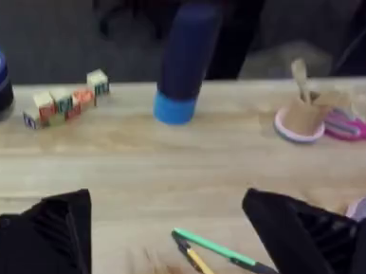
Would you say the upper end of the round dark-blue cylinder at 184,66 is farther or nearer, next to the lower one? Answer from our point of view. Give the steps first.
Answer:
Ends: upper 202,2; lower 167,123
Axis, lower to upper (right, down, forward): [0.24, -0.73, -0.64]
Result: Nearer.
